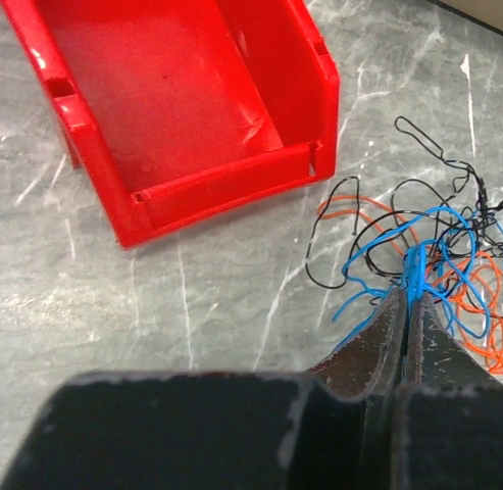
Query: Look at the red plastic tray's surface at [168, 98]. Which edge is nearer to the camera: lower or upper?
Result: The lower edge
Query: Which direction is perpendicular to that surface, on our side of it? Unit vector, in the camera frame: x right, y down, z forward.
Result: [0.22, -0.18, -0.96]
